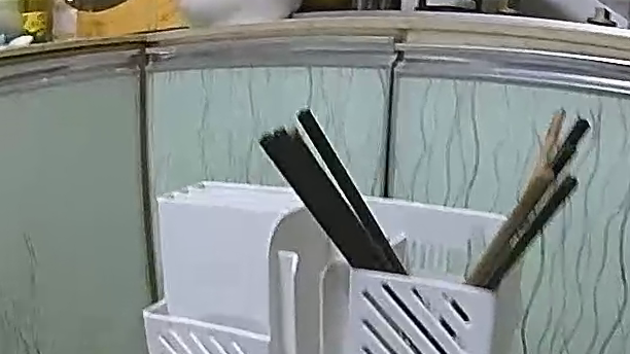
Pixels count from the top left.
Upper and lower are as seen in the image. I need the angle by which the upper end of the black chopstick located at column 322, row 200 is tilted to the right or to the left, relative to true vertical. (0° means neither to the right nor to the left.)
left by 33°

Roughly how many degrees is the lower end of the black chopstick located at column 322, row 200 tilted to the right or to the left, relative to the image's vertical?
right by 34°

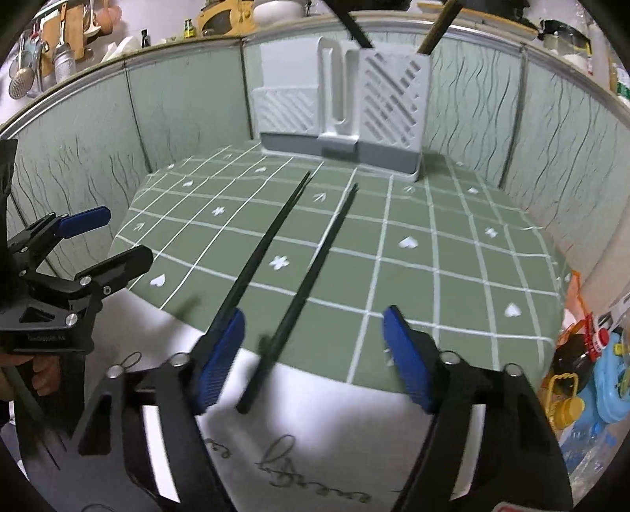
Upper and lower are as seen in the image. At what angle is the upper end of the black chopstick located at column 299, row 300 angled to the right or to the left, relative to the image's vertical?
right by 27°

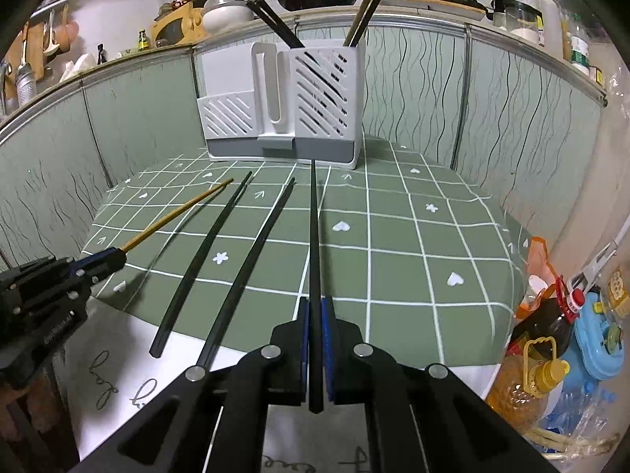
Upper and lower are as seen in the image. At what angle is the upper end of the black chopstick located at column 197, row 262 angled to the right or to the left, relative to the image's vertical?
right by 28°

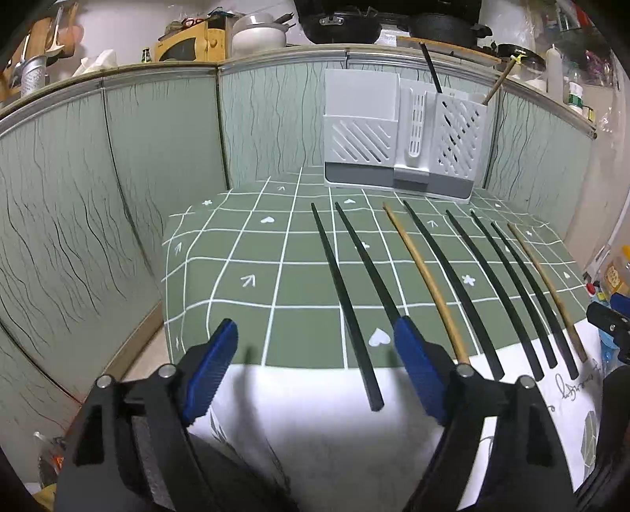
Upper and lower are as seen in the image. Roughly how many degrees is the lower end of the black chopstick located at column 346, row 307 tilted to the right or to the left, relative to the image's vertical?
right by 18°

